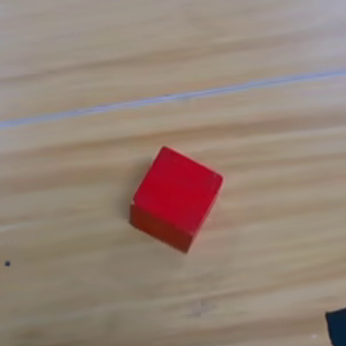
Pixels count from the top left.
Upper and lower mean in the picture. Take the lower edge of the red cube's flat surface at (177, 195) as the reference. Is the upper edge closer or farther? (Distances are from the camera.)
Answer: farther
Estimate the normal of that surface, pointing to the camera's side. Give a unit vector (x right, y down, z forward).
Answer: x=0.07, y=-0.39, z=-0.92
